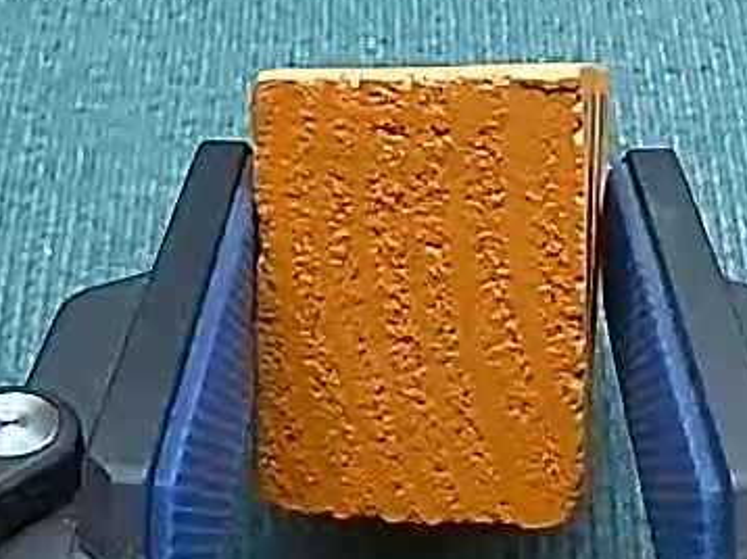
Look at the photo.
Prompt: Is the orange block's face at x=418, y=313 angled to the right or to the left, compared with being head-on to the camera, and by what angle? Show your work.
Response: Normal (right, down, forward): (-0.18, 0.25, -0.95)
Result: left by 9°

